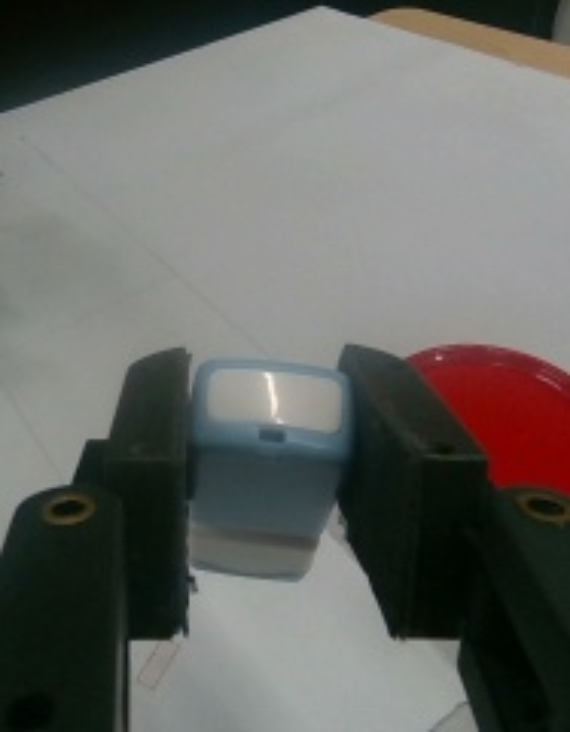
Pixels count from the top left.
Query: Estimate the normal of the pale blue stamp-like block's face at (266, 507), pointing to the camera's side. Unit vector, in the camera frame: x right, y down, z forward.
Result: x=0.06, y=0.67, z=-0.74
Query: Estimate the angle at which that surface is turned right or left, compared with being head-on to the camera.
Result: 3° right
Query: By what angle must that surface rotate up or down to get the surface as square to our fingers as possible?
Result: turn it 24° up
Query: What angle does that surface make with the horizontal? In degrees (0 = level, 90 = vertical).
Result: 88°
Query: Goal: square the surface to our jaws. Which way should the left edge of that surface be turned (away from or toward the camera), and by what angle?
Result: turn it 2° toward the camera
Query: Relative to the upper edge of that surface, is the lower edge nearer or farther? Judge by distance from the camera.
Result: farther
